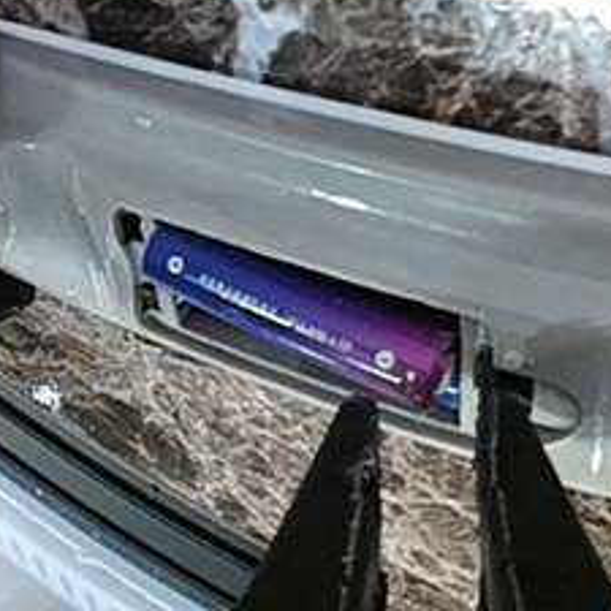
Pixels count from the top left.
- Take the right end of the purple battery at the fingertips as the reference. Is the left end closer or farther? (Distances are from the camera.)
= Farther
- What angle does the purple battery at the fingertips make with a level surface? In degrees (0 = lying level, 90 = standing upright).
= 3 degrees
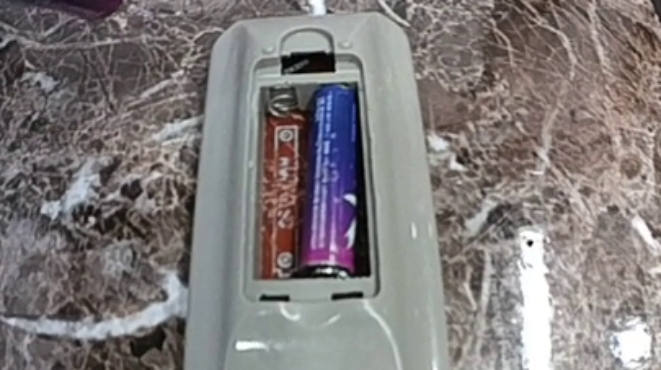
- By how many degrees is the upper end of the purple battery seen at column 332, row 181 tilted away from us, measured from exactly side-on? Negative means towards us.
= 34
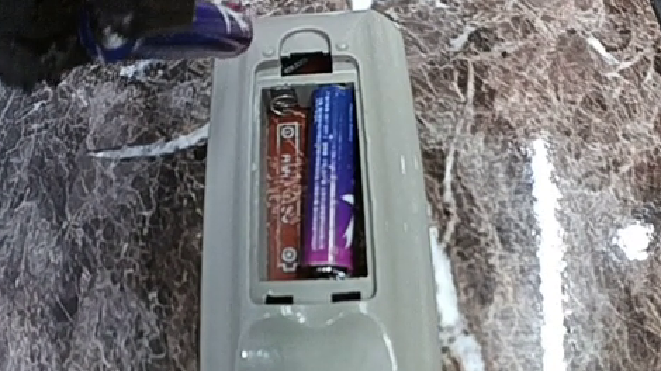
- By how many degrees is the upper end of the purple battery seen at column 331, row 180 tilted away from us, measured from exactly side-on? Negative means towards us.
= 25
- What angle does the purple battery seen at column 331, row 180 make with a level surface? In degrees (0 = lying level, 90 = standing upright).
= 0 degrees
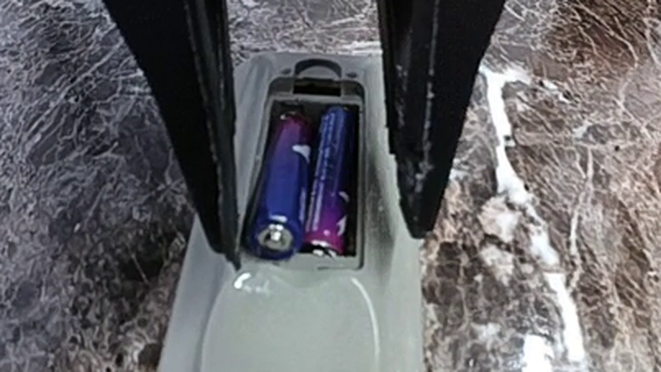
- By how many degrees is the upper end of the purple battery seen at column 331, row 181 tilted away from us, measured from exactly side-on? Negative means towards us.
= 41
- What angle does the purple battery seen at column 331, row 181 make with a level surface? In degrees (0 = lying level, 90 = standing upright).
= 2 degrees
